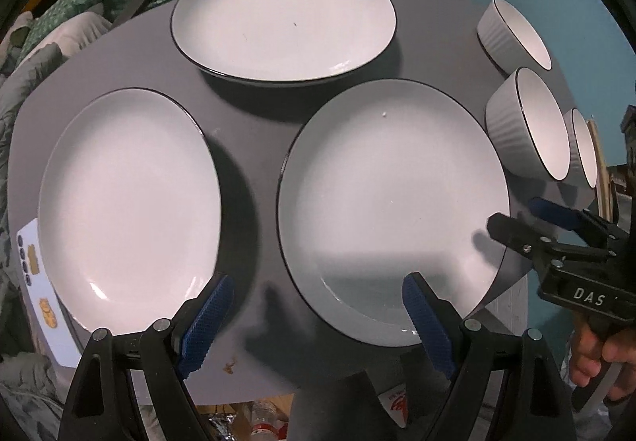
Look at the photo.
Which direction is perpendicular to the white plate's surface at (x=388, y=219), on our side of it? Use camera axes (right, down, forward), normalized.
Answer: x=0.13, y=0.00, z=-0.99
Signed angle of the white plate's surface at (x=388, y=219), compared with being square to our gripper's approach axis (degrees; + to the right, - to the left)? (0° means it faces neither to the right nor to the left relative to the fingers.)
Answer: 7
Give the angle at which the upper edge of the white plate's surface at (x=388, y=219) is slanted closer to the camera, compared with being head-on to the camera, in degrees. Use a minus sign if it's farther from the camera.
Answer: 0
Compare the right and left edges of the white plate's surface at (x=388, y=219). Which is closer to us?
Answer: left
